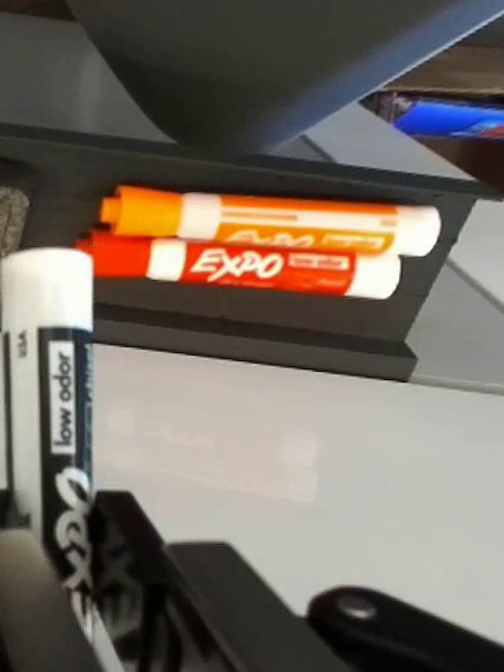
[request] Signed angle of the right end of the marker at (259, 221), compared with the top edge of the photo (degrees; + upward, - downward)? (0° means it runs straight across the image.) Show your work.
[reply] Ends: right (440, 235); left (100, 208)
Result: -4
